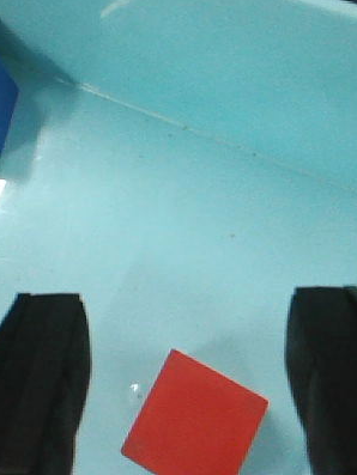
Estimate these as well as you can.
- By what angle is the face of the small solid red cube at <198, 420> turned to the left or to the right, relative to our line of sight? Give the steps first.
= Normal (right, down, forward): (-0.07, -0.29, -0.95)
Result: 2 degrees left
